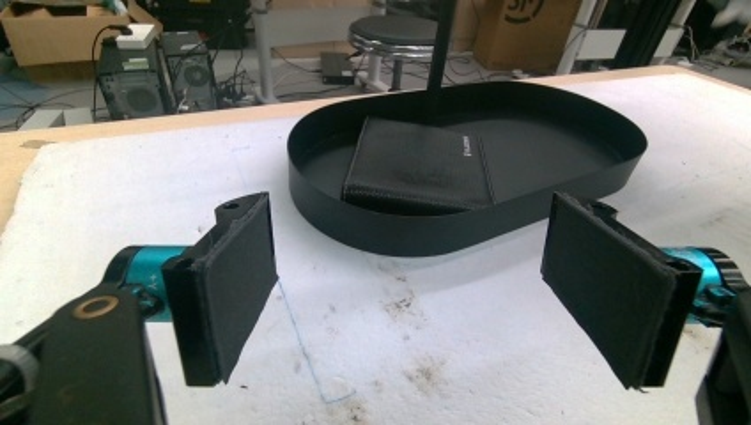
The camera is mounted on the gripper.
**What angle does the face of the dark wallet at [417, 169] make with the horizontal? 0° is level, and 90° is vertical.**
2°

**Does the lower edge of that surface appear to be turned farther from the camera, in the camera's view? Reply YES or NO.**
NO

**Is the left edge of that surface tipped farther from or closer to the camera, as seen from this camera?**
closer

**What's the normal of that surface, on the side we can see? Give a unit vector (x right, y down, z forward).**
[0.12, -0.77, -0.63]

